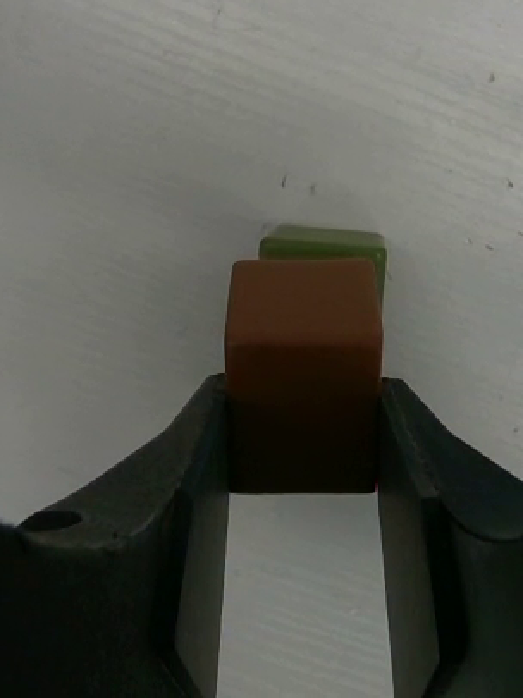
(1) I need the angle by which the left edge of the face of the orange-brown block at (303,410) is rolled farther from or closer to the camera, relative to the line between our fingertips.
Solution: farther from the camera by 1°
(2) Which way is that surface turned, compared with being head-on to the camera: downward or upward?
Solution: downward
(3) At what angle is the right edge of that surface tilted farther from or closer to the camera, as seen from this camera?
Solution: closer to the camera by 2°
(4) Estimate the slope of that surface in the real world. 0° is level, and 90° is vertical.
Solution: 10°
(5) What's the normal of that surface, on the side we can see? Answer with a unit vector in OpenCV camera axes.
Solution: x=-0.09, y=0.44, z=-0.90
